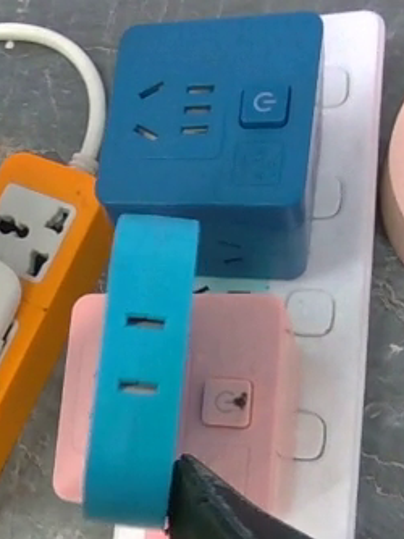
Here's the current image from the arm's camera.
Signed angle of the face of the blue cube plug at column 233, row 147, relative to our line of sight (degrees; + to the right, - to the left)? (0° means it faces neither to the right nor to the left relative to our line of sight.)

-7

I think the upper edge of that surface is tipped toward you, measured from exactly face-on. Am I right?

no

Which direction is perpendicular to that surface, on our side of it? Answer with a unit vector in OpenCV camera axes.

[-0.14, -0.36, -0.92]

